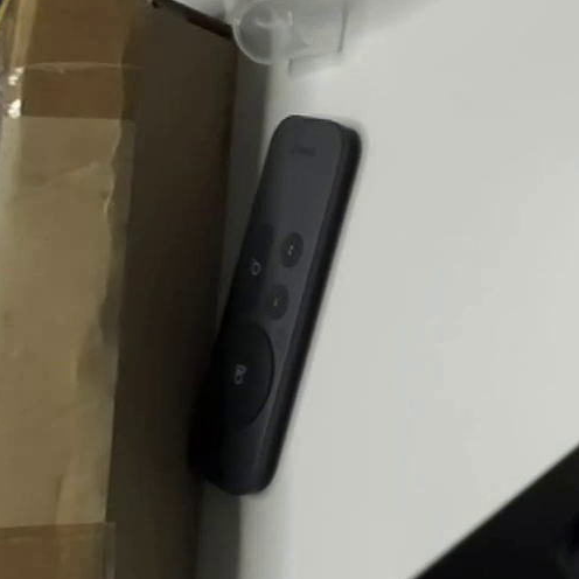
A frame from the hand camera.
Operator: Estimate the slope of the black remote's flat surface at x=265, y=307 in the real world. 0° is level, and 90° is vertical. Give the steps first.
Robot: Normal (right, down, forward): x=-0.82, y=-0.16, z=-0.56
Up: x=-0.83, y=-0.15, z=-0.54
Result: 1 deg
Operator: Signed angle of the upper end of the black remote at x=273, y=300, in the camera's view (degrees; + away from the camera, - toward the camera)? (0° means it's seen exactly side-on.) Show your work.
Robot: Ends: upper x=320, y=119; lower x=222, y=492
Axis, lower to upper (right, down, forward): x=0.23, y=-0.97, z=-0.07
Result: -5
